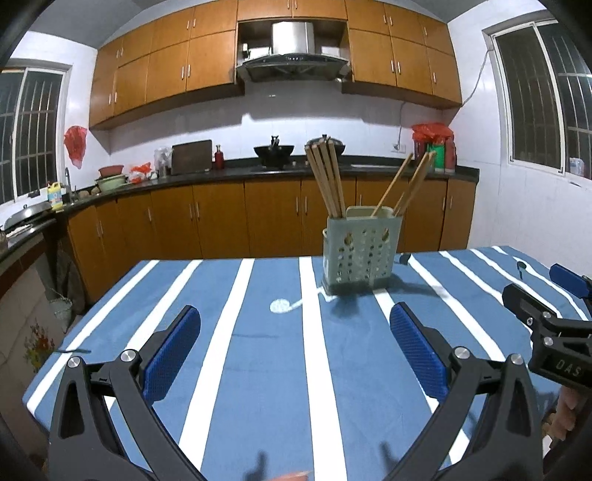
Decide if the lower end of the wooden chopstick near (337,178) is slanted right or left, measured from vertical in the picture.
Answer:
right
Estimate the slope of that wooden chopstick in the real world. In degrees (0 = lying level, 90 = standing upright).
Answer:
67°
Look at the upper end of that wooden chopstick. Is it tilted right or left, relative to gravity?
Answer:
left
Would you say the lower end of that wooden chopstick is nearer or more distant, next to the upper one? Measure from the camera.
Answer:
more distant
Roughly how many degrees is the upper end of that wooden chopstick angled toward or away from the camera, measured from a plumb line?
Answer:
toward the camera by 21°
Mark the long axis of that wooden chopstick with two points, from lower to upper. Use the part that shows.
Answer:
(344,217) and (329,139)
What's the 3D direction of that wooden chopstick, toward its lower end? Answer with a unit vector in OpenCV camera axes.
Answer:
[0.26, 0.74, 0.63]
